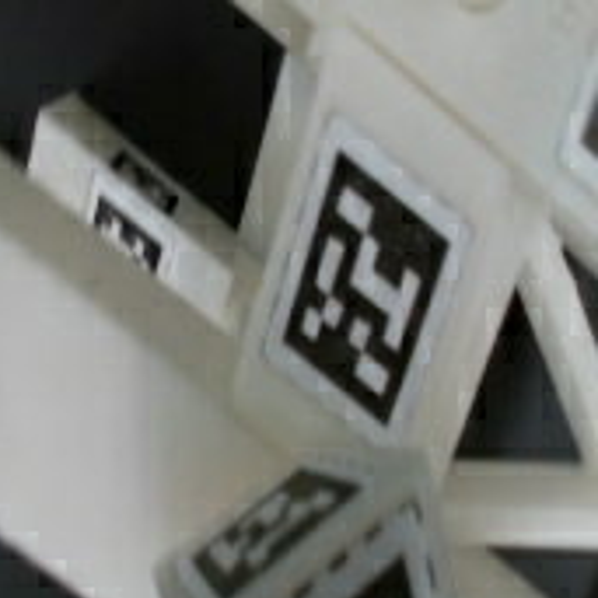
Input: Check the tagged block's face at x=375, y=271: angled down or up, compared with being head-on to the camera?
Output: down
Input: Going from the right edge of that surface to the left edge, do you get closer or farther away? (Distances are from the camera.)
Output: closer
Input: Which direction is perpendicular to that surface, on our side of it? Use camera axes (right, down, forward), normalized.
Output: [0.10, 0.19, -0.98]
